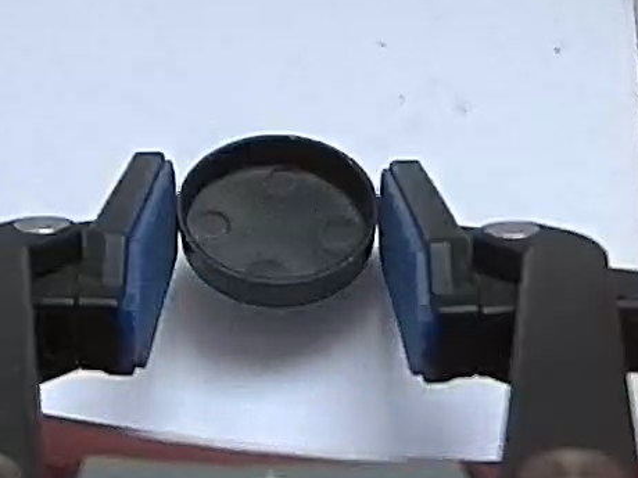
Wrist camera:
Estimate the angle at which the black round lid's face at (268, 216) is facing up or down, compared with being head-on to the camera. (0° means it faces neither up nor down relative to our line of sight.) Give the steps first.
Normal (right, down, forward): [0.06, 0.14, -0.99]
Result: down by 7 degrees
